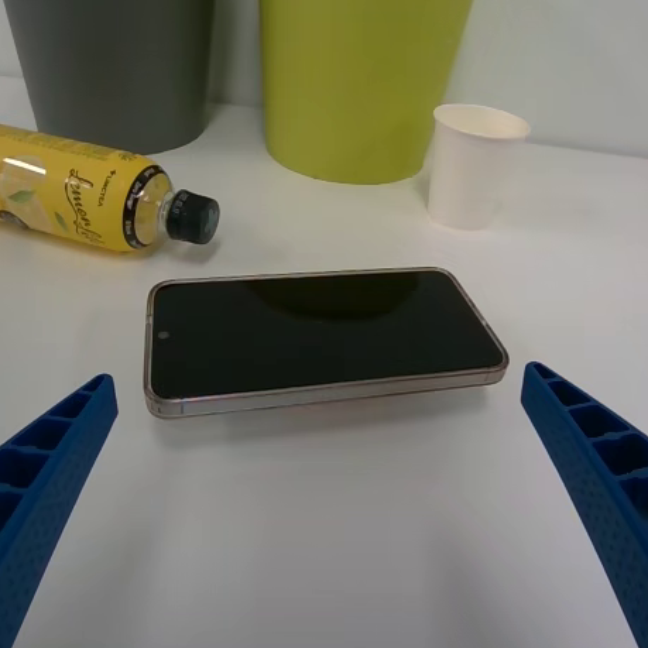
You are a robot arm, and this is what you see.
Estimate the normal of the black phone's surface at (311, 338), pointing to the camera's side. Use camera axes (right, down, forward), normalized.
(0.11, -0.75, -0.66)
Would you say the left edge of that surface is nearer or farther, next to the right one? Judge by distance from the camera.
Nearer
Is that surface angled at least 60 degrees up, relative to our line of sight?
No
